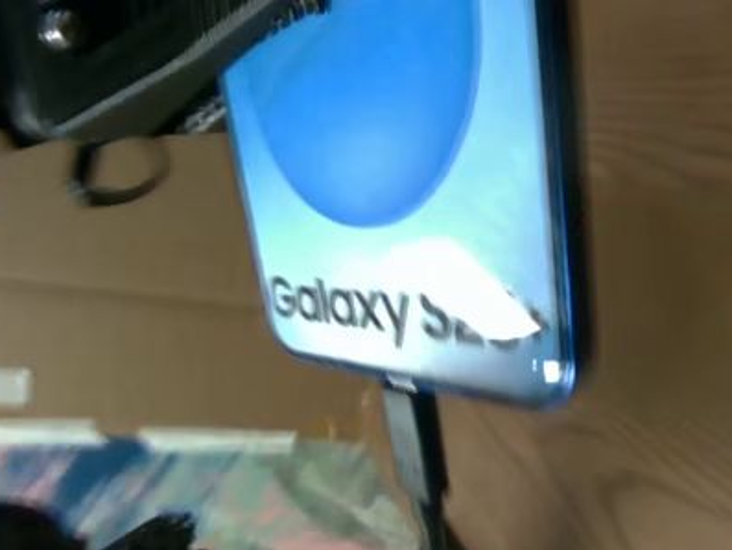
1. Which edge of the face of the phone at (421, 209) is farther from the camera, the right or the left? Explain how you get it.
Normal (right, down, forward): [-0.71, 0.23, -0.66]
Result: Left.
